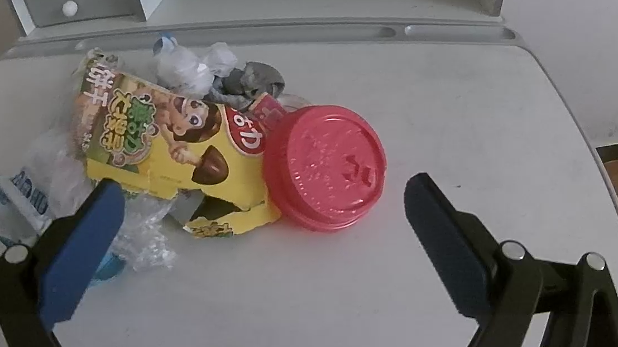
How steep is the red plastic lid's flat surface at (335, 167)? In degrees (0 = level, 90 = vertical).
34°
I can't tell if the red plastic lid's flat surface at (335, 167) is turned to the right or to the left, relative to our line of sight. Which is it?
To the right
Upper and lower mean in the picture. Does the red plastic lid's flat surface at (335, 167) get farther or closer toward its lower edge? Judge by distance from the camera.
Closer
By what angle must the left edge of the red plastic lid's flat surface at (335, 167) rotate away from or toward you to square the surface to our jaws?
Turn it 20° away from me
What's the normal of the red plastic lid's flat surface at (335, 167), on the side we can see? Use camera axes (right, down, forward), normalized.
[0.45, -0.20, -0.87]
